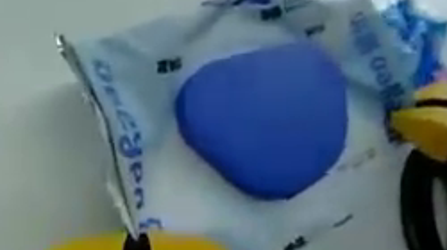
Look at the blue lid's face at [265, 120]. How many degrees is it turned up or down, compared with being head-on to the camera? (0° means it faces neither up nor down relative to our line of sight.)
up by 15°

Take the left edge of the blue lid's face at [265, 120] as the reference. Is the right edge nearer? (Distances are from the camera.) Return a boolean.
false

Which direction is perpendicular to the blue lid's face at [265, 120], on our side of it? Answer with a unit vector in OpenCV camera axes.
(0.48, -0.20, -0.86)

